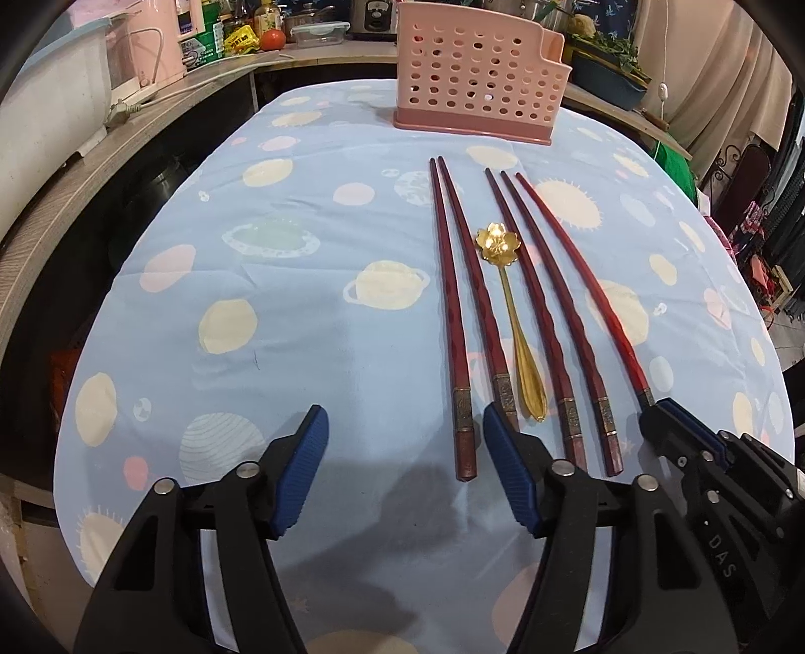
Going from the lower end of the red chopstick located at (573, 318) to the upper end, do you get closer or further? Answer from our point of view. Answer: Further
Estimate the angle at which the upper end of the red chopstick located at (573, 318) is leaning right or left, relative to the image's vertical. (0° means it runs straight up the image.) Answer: Left by 21°
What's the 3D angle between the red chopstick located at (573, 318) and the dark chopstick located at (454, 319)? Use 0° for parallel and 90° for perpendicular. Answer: 4°
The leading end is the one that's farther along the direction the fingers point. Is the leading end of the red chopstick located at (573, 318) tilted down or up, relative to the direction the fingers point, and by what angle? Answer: Up by 43°
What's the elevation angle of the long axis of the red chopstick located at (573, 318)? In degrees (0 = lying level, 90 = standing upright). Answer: 0°
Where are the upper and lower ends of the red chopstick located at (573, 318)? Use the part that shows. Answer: (501, 171) and (616, 475)
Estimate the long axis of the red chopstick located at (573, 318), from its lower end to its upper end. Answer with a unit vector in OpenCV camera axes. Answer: x=-0.07, y=-0.85, z=0.52
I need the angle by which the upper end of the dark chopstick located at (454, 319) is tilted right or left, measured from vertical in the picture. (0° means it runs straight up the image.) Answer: Left by 6°
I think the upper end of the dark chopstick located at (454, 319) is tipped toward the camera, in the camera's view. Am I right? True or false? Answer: False
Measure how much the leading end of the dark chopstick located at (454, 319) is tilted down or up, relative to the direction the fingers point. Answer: Up by 43°
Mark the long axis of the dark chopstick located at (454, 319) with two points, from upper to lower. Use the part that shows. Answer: (431, 158) and (466, 481)
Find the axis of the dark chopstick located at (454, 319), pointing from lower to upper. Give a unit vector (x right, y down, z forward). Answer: x=0.00, y=-0.85, z=0.52
